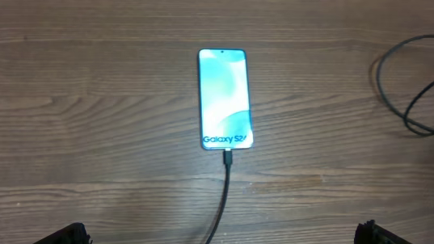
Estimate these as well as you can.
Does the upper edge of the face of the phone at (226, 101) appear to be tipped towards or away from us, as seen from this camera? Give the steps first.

Normal (right, down, forward): (0.13, -0.28, -0.95)
Result: away

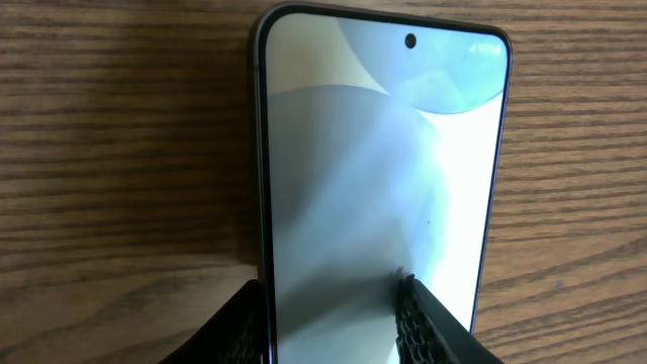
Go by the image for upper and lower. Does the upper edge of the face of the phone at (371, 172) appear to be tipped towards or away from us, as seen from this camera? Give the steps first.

Normal (right, down, forward): (0.25, 0.23, -0.94)
Result: towards

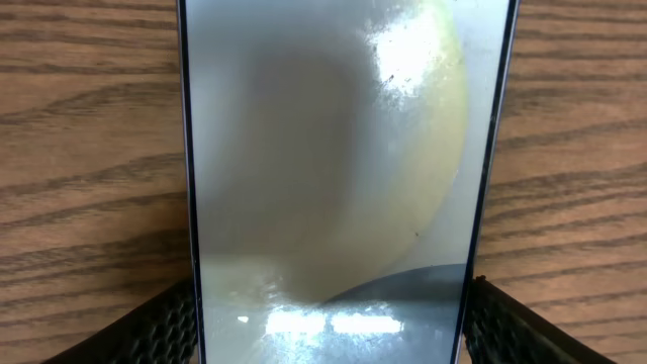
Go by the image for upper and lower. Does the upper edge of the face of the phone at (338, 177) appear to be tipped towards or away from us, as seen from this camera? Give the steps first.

Normal (right, down, forward): (0.01, 0.24, -0.97)
Result: towards

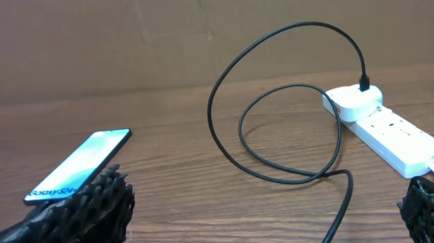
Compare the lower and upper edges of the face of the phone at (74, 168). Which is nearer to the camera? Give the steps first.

Normal (right, down, forward): (-0.24, -0.83, -0.50)
Result: lower

